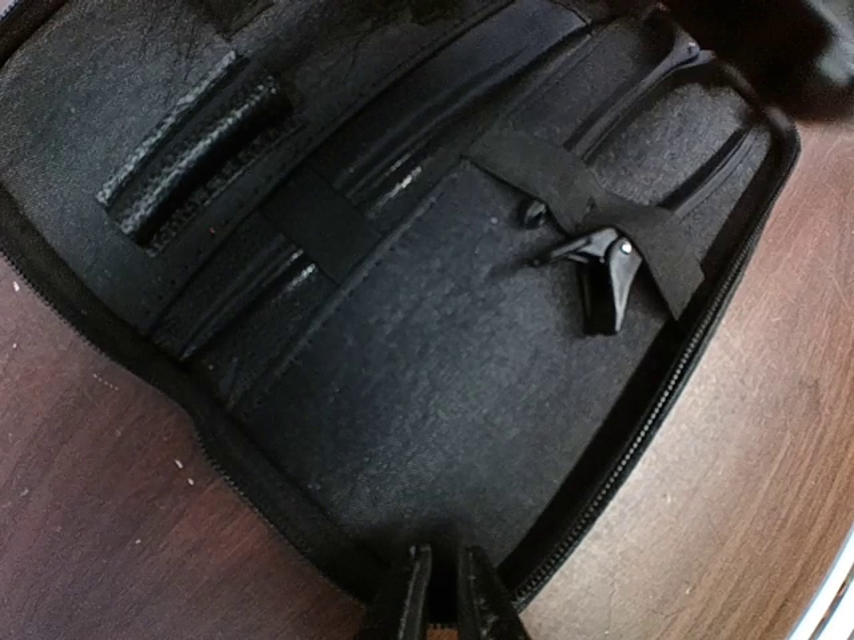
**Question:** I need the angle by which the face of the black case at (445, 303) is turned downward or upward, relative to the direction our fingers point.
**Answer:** Up by 32 deg

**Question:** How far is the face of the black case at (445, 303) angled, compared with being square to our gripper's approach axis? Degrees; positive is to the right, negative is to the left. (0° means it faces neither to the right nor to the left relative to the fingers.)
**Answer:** 7

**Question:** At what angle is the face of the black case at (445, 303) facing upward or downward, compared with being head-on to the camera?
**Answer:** Up by 12 deg

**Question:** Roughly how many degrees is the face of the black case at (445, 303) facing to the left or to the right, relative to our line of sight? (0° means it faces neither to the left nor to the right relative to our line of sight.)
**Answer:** Right by 6 deg

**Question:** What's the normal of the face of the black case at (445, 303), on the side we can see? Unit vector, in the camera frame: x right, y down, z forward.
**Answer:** (0.07, -0.17, -0.98)

